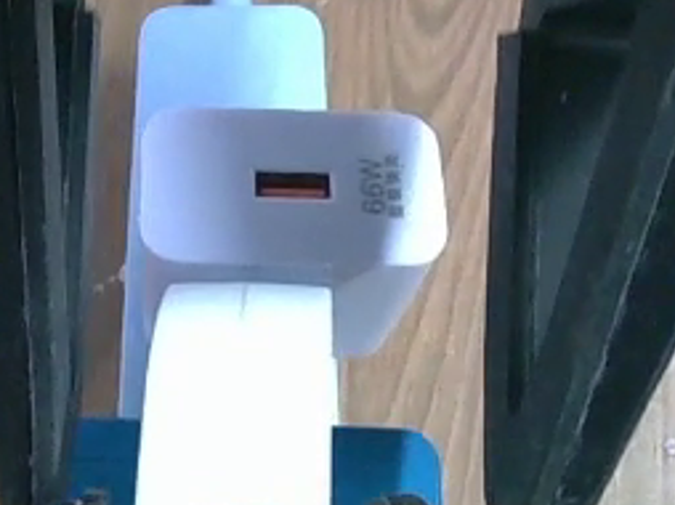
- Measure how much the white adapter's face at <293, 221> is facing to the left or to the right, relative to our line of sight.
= 6° right
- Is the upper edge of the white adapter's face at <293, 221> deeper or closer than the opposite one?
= deeper
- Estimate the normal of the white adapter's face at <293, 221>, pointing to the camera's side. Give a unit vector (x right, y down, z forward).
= (0.13, -0.38, -0.92)
